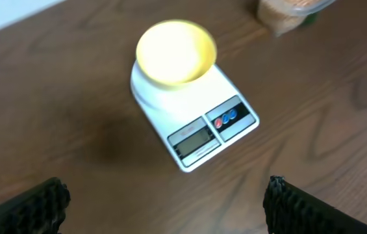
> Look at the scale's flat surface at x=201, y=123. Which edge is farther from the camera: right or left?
Right
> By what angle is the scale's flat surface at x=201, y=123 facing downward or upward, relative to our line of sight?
Up by 18 deg
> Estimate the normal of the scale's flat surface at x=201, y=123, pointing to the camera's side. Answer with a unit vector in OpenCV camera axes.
x=0.12, y=-0.32, z=-0.94
